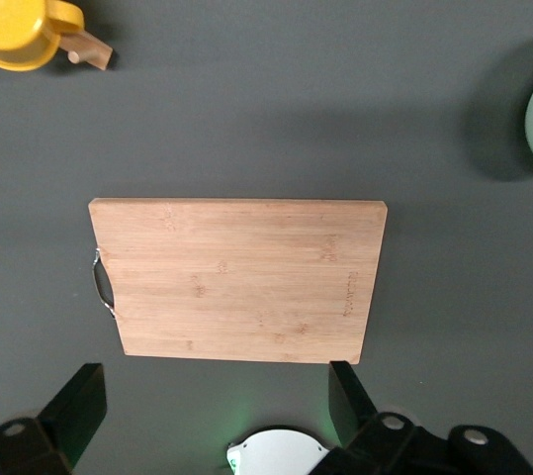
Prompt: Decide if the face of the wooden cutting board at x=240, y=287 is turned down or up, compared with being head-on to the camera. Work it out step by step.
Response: Normal (right, down, forward): (-0.02, 0.48, -0.87)
Result: Down

